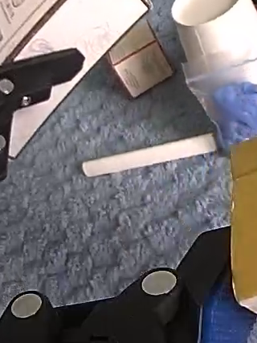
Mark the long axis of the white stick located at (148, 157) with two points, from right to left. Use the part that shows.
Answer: (216, 141) and (82, 171)
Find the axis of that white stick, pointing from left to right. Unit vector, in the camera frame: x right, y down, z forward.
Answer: [0.87, -0.20, -0.45]
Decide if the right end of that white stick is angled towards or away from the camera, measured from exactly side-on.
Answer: Towards
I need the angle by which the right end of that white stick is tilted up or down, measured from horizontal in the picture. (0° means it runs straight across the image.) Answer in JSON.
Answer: {"direction": "up", "degrees": 13}
